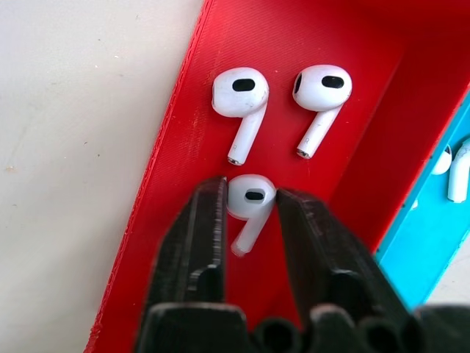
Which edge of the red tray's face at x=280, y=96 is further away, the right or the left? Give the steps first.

Normal (right, down, forward): x=0.16, y=0.31, z=-0.94
Result: The right edge.

